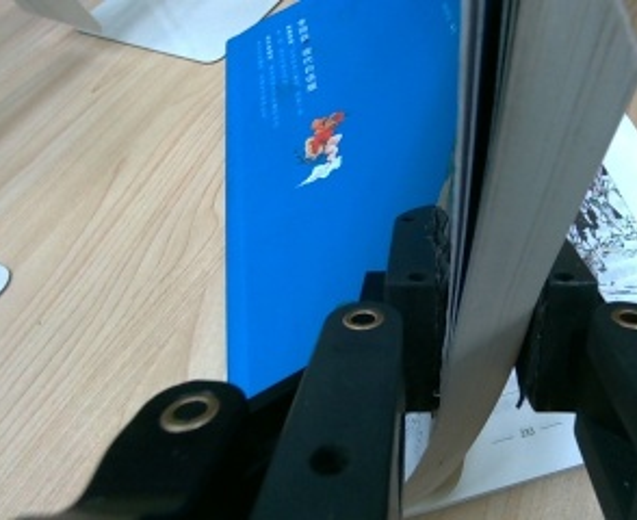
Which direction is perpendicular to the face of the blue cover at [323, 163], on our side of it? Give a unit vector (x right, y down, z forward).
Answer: x=-0.53, y=-0.43, z=-0.73
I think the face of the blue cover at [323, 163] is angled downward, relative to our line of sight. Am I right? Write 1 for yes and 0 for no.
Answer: 0
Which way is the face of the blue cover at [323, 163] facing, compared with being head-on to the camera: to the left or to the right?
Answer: Left.
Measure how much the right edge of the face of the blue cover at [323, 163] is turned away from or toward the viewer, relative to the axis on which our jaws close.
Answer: 19° toward.
